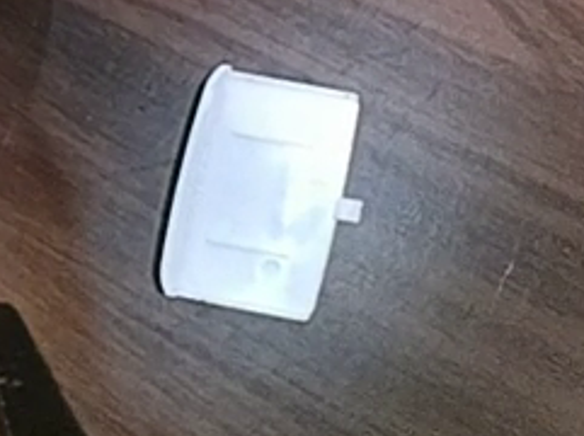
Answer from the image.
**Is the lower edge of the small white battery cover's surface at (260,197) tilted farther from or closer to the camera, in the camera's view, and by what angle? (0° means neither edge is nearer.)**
0°.

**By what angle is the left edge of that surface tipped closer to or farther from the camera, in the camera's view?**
Closer to the camera by 10°.

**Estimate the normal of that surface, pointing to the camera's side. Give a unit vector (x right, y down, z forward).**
[0.21, 0.03, -0.98]

